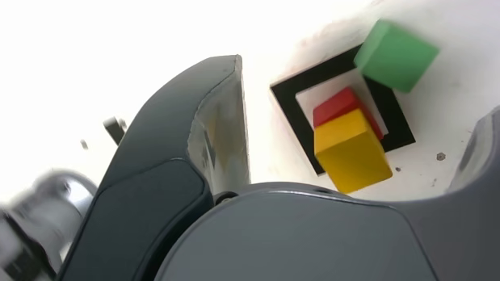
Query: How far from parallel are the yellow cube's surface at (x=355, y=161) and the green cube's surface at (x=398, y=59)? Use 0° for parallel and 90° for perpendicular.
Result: 4°
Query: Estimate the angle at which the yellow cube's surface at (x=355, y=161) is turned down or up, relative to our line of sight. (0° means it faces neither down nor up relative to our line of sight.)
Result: down by 34°
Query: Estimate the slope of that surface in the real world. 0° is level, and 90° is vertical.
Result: 4°
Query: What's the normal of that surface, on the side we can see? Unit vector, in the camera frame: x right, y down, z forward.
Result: (-0.12, 0.51, -0.85)
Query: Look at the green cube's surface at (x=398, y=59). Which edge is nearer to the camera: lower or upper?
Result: upper
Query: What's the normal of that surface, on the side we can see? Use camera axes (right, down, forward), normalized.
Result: (-0.18, 0.47, -0.87)
